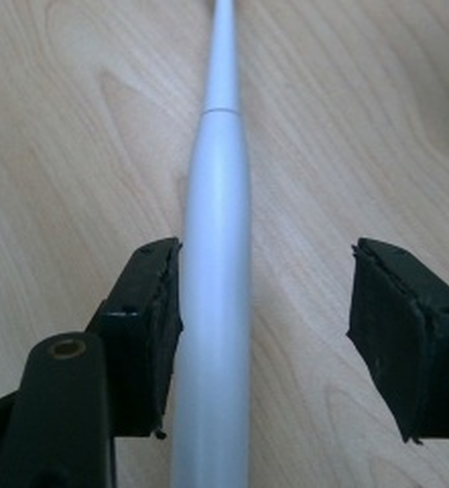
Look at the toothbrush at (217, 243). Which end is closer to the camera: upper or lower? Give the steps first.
Ends: upper (224, 0); lower (210, 487)
Axis, lower to upper (right, down, forward): (0.02, -0.96, 0.27)
Result: The lower end.
